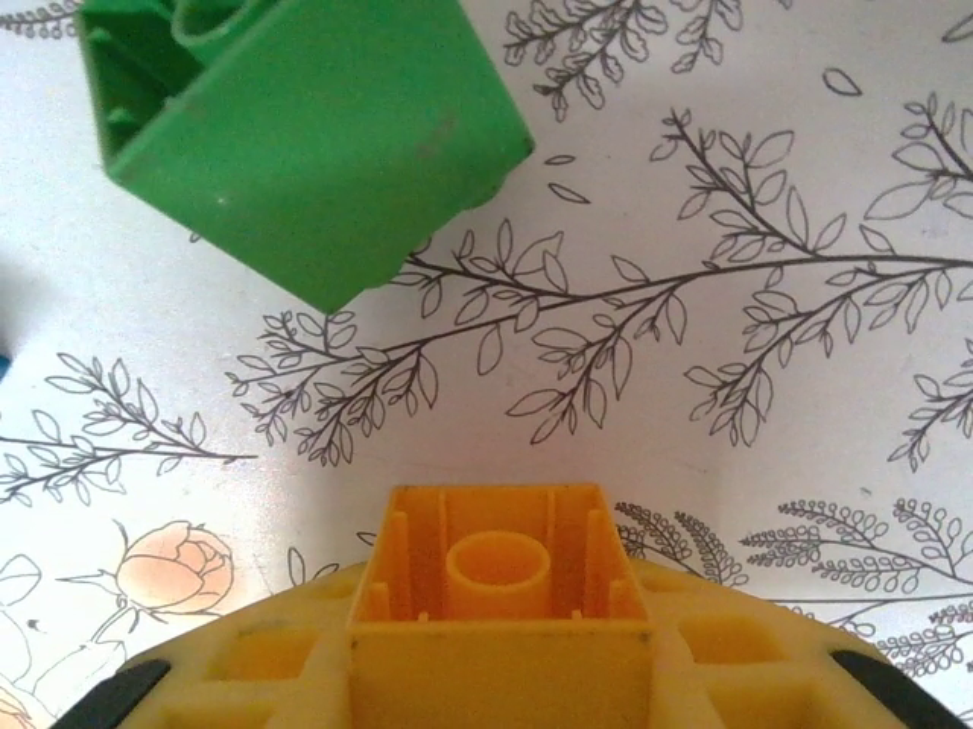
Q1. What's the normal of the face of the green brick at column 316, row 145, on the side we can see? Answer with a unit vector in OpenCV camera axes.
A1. [0.43, 0.73, -0.54]

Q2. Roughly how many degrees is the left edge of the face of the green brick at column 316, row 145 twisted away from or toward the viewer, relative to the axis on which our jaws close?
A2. 25 degrees toward the viewer

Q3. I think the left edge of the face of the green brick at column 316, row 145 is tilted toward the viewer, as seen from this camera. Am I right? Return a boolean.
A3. true

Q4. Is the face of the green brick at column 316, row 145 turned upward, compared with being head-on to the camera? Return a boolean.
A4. false

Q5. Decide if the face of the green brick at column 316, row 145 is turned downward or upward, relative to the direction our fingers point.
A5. downward

